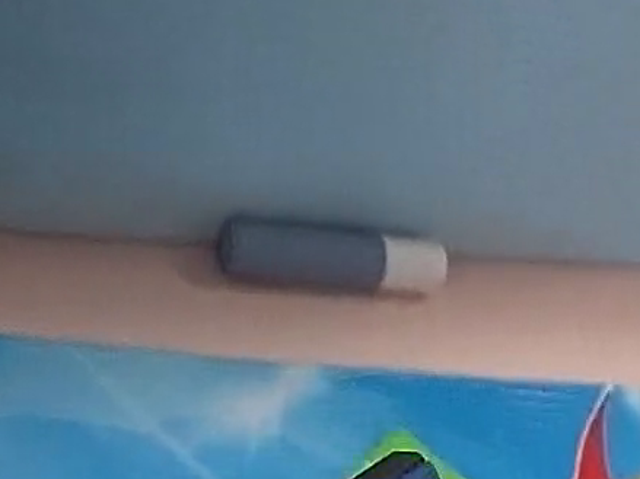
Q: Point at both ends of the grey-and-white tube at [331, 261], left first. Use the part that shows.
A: [215, 249] and [448, 271]
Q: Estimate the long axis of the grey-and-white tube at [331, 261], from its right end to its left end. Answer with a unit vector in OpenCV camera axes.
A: [-0.94, -0.09, -0.34]
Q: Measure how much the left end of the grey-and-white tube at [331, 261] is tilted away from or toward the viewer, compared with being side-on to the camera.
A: 21° toward
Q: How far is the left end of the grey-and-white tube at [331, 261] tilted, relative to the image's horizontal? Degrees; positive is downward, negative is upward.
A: -5
